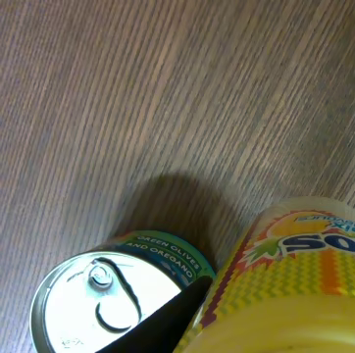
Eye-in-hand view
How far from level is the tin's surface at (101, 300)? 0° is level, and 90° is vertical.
4 degrees
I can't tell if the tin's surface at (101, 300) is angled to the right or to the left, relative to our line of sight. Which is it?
left
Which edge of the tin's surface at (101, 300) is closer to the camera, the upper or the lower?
upper
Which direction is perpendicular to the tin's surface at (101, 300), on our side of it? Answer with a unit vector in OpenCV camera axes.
x=-0.39, y=0.21, z=-0.90
